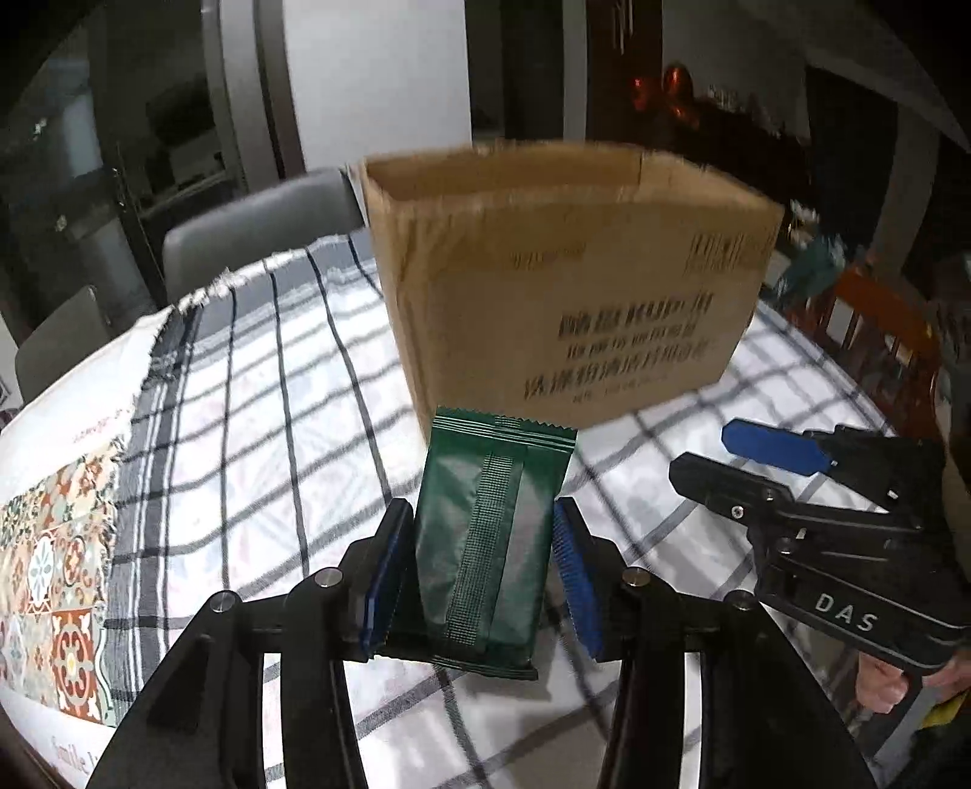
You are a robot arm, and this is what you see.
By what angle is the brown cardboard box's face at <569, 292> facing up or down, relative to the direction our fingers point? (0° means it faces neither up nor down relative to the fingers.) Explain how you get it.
Normal (right, down, forward): [0.32, 0.68, -0.66]
Fingers: [-0.02, -0.22, 0.98]
Result: 33 degrees down
